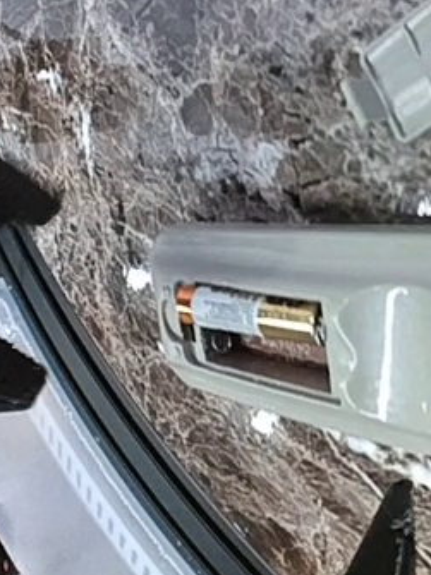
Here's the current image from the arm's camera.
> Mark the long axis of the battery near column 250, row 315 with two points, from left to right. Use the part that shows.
column 176, row 300 and column 325, row 327
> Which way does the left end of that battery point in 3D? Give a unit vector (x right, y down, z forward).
(-0.71, -0.10, 0.70)
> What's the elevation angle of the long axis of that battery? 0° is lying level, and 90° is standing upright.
6°
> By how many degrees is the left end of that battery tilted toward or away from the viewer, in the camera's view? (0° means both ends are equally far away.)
away by 41°
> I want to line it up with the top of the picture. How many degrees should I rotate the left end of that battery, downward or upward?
turn it down by 10°
